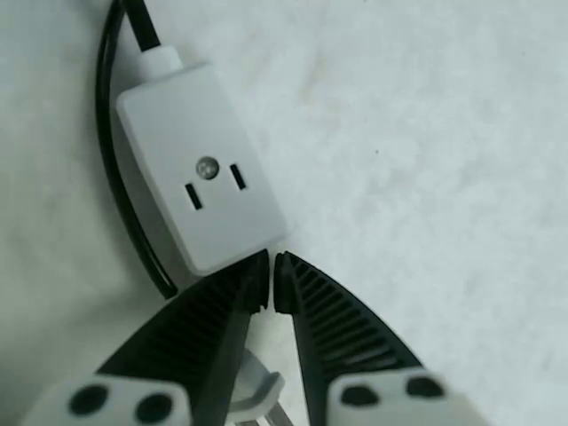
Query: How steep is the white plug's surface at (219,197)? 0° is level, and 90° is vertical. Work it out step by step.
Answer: Normal (right, down, forward): (0.20, 0.02, -0.98)
Up: (0.18, 0.01, -0.98)
Result: 1 degree
